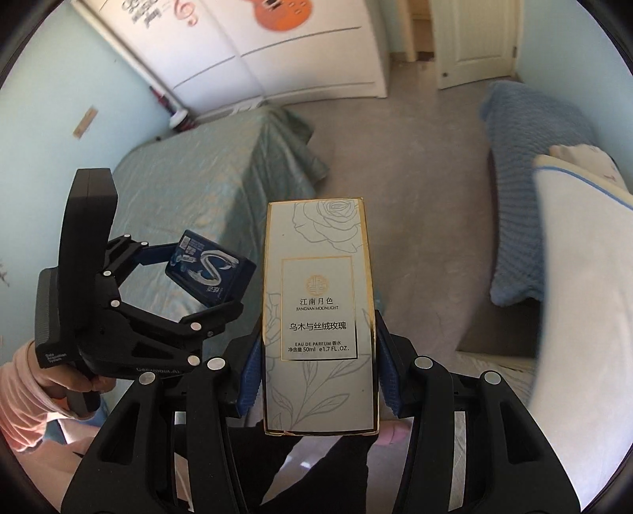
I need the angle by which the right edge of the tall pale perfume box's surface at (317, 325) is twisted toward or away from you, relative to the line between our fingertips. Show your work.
Normal (right, down, forward): x=-0.10, y=-0.37, z=-0.93
Line between the fingertips: x=1.00, y=0.00, z=0.00
Result: 5° toward me
